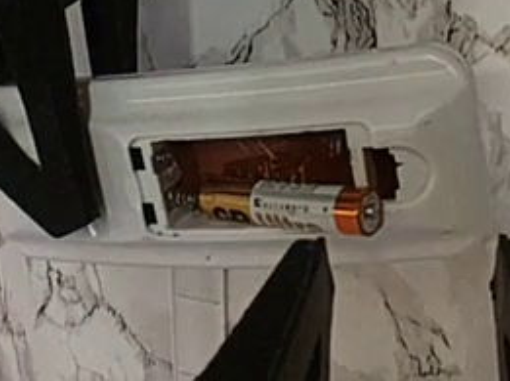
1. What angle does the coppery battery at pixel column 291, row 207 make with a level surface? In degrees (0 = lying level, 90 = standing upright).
2 degrees.
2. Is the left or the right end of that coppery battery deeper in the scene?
The left end.
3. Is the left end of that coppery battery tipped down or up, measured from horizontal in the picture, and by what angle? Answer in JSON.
{"direction": "up", "degrees": 6}
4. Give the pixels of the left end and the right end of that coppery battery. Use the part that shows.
column 200, row 196 and column 384, row 215
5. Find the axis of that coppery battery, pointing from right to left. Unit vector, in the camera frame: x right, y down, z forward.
[-0.80, -0.07, 0.59]
